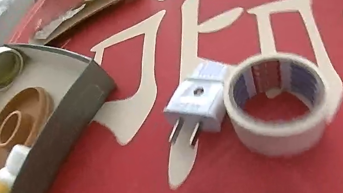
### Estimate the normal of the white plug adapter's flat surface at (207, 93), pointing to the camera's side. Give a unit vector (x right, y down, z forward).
[-0.34, -0.65, -0.68]

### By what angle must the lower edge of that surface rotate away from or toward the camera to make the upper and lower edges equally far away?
Turn it 43° away from the camera

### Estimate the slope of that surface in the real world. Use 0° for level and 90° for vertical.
8°

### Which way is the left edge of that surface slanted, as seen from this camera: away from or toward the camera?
Away

